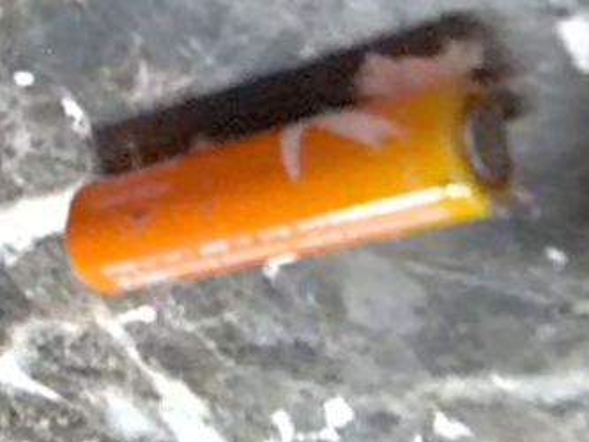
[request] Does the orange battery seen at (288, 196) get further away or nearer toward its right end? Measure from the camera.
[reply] Nearer
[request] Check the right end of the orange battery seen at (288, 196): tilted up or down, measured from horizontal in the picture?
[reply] Up
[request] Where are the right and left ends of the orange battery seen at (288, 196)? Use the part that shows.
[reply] (513, 138) and (70, 253)
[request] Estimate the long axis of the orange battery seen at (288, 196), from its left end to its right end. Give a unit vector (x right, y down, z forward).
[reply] x=0.88, y=-0.21, z=-0.43
